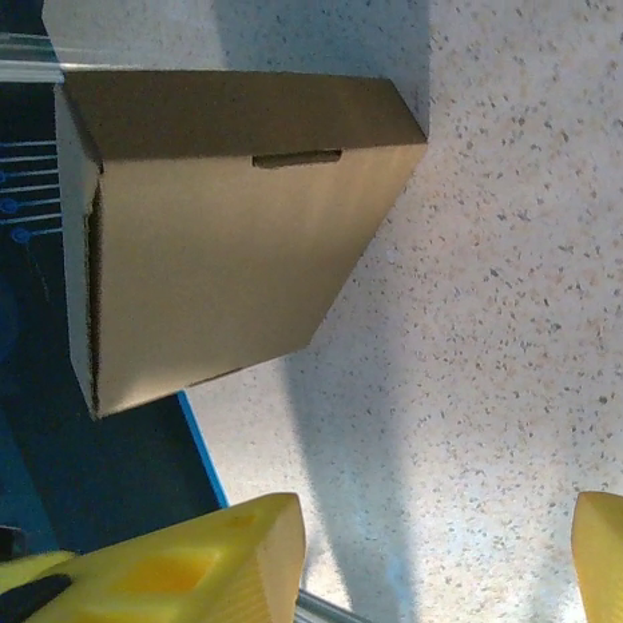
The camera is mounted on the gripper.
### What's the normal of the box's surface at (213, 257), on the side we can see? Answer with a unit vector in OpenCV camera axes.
[0.48, 0.79, -0.38]

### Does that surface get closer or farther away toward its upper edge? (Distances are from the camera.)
Closer.

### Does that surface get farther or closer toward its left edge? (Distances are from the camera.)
Closer.

